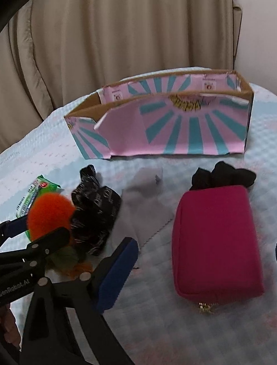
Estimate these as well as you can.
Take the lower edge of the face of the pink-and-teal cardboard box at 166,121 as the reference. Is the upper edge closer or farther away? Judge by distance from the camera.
Closer
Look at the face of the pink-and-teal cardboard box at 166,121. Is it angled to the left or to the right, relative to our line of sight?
Left
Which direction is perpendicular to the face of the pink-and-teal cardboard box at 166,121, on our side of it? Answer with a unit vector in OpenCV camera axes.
x=-0.29, y=0.72, z=-0.63
